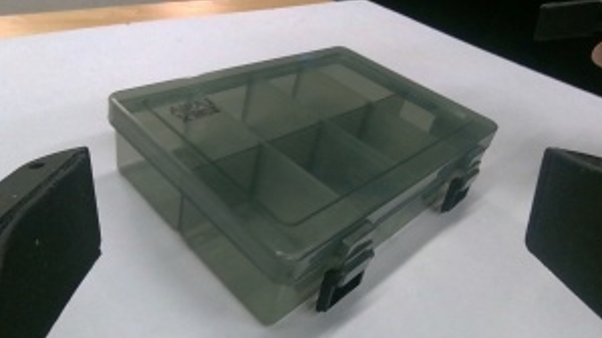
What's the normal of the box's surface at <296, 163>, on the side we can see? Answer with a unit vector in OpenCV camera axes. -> x=0.23, y=-0.81, z=-0.55
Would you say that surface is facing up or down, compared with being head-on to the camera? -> Up
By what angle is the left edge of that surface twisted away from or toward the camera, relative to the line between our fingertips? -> Toward the camera by 10°
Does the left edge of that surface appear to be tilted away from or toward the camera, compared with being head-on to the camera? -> Toward the camera
